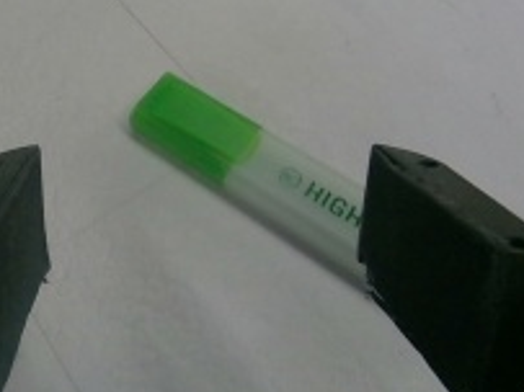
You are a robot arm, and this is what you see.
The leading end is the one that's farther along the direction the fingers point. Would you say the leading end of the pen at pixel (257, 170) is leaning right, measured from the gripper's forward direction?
Nope
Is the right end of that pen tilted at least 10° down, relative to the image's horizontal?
Yep
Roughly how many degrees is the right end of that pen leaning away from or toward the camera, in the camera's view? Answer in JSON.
{"direction": "toward", "degrees": 7}
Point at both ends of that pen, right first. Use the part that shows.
(379, 251) and (144, 94)
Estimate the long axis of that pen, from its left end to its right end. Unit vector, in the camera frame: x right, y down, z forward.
x=0.82, y=0.57, z=-0.08
